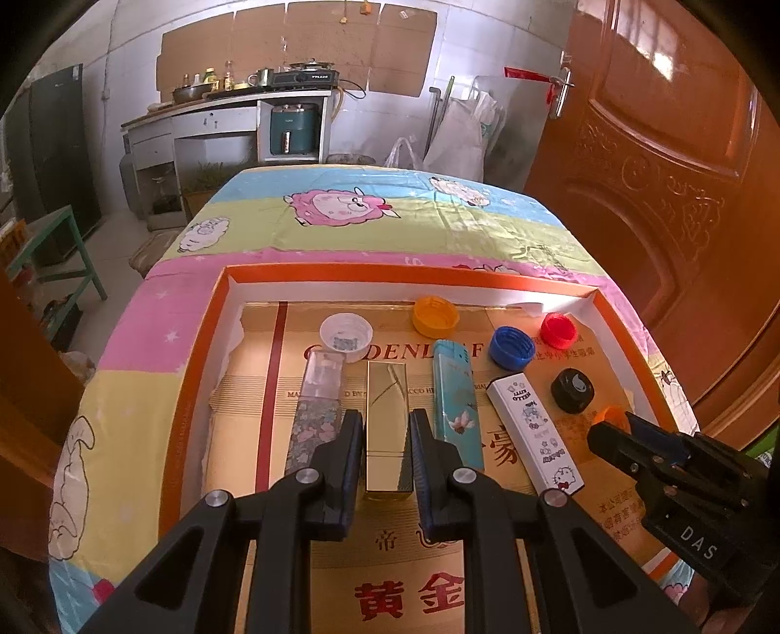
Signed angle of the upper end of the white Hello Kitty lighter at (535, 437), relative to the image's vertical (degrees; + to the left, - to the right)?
29

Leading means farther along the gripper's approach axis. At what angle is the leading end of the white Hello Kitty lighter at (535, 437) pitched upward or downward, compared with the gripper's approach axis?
36 deg upward.

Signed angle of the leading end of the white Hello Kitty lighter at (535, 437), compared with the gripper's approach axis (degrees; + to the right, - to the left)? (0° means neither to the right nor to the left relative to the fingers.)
-23

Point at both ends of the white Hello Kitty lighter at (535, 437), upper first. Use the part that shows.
(500, 376) and (567, 498)

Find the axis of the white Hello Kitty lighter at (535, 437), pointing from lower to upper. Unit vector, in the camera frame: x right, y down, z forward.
[-0.33, -0.69, 0.64]

